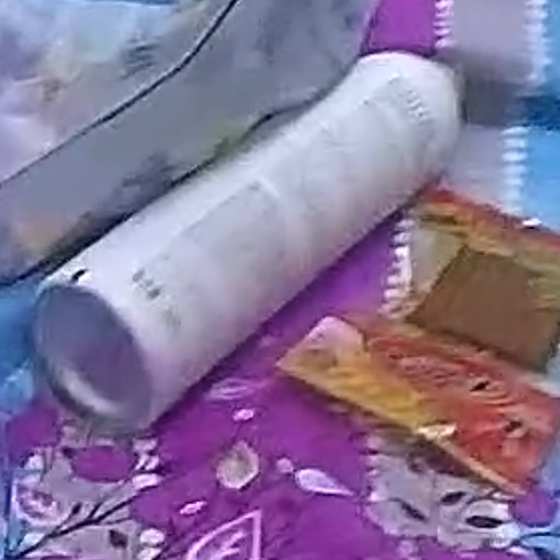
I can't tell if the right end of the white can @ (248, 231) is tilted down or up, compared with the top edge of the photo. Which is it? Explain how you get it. Ends: right (450, 76); left (54, 393)
Result: up
